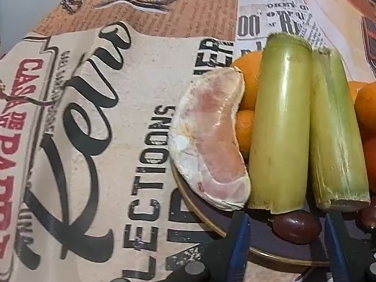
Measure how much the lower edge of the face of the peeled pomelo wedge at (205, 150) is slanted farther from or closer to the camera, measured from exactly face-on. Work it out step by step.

Normal (right, down, forward): (-0.17, -0.58, -0.80)
Result: 34 deg closer

